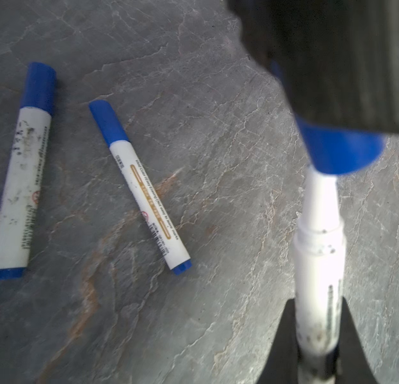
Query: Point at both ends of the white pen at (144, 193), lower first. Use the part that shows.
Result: (184, 271) and (96, 100)
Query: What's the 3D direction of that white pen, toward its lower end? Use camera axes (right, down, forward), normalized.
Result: [0.44, 0.86, -0.26]
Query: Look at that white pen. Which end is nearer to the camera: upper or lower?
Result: lower
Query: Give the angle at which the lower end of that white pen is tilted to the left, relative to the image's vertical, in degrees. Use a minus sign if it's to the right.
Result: -27
